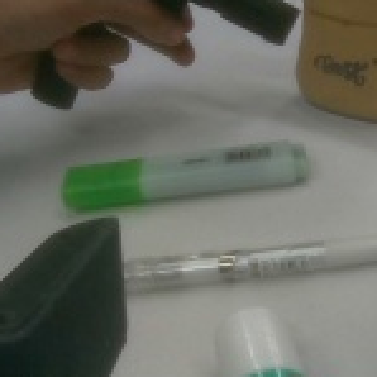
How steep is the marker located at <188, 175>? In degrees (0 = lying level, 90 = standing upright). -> 1 degree
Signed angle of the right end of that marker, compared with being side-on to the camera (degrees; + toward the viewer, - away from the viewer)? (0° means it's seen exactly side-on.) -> 6
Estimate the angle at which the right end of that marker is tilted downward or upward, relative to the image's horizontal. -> 7 degrees up
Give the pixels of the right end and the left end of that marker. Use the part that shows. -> <307, 160> and <62, 190>
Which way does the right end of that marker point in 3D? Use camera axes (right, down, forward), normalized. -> [0.99, -0.13, -0.10]
